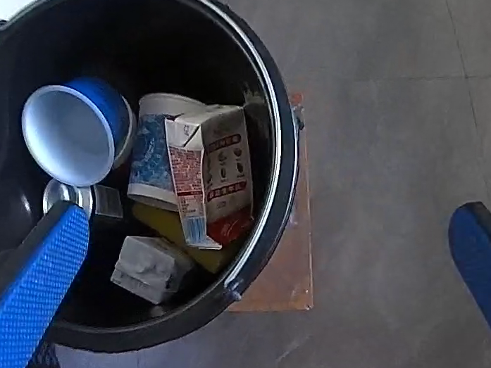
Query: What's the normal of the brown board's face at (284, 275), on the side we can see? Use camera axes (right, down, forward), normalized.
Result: [-0.03, -0.18, -0.98]
